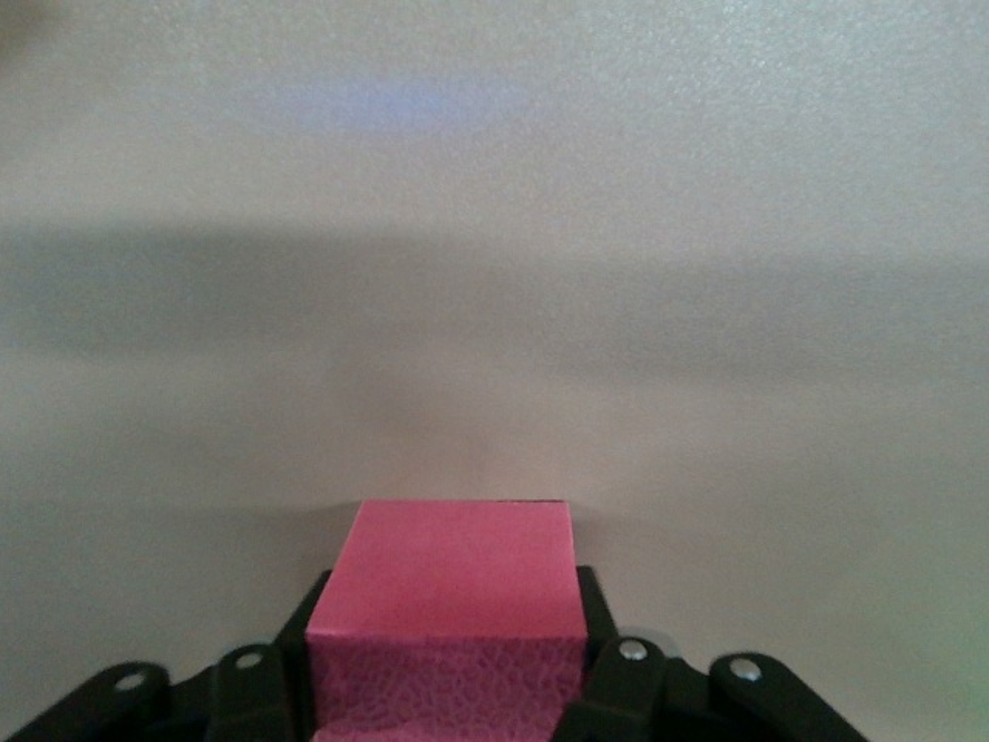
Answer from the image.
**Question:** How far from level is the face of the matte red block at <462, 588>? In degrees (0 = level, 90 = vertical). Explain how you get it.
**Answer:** Normal (right, down, forward): (0.01, -0.96, -0.29)
Up: (0.00, 0.34, -0.94)
Result: 87 deg

